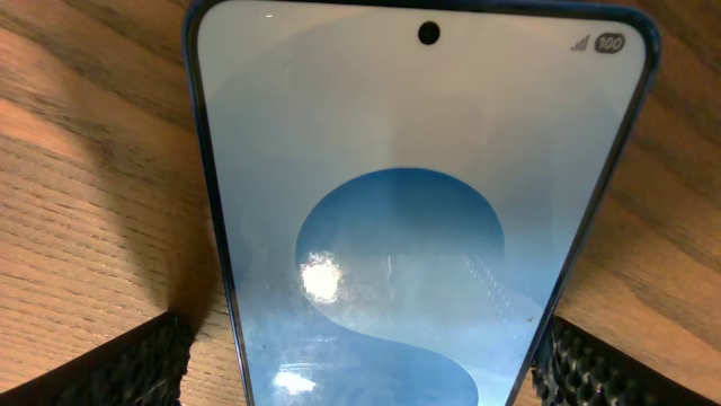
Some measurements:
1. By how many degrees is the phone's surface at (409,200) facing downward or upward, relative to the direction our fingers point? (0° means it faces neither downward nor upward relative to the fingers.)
0 degrees
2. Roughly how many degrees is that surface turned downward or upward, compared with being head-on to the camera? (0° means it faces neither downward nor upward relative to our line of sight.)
26 degrees down
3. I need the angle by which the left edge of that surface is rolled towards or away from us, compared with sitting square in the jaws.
1 degree towards
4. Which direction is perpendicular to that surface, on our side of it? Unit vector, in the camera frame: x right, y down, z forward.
(0.01, 0.45, -0.90)
